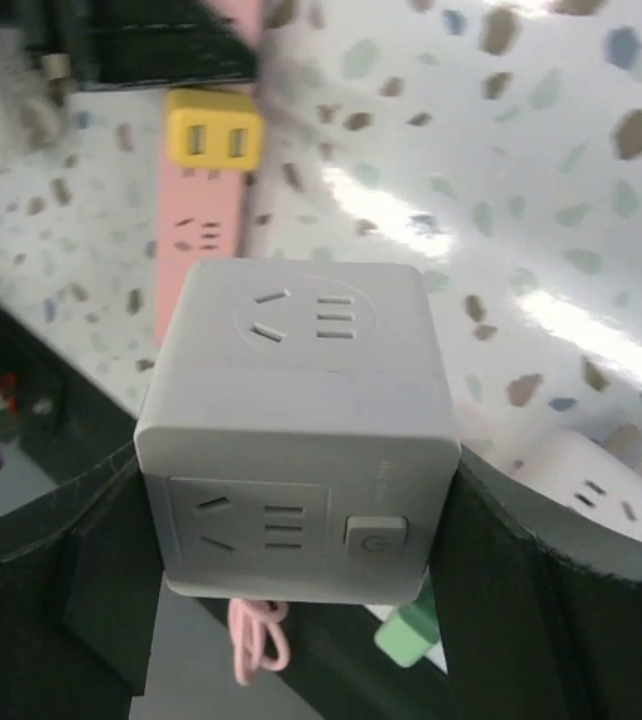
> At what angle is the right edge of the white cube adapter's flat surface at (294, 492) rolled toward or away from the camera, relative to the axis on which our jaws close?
toward the camera by 2°
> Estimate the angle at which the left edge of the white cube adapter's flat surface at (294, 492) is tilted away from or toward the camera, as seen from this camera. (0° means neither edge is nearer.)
away from the camera by 5°
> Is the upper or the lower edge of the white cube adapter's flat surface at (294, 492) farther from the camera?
the lower edge
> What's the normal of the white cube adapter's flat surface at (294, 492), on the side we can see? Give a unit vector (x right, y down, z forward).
(-0.02, 0.58, -0.82)
